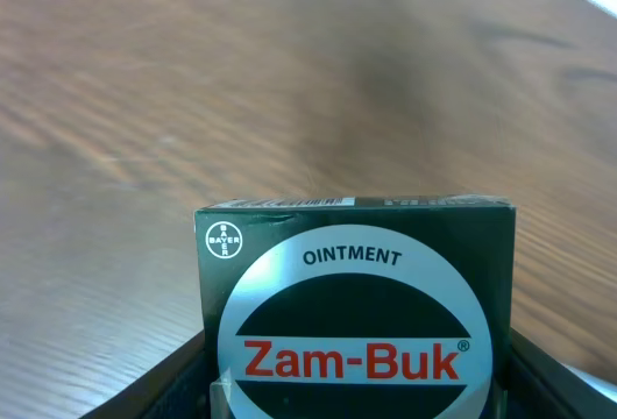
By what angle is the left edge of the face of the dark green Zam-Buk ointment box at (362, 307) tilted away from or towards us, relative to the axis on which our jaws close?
4 deg away.
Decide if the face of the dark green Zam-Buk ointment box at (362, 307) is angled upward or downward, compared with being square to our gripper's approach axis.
Up.
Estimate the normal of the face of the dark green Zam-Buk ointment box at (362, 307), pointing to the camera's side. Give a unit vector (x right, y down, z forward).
[-0.16, 0.07, -0.98]
